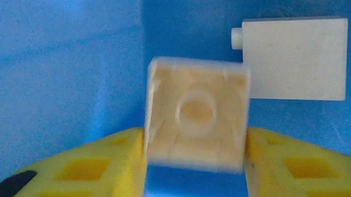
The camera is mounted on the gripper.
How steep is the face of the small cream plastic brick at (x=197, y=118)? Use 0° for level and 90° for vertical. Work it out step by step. Normal (right, down, forward): (-0.13, 0.29, -0.95)
Up: (-0.27, 0.37, -0.89)
Result: 10°
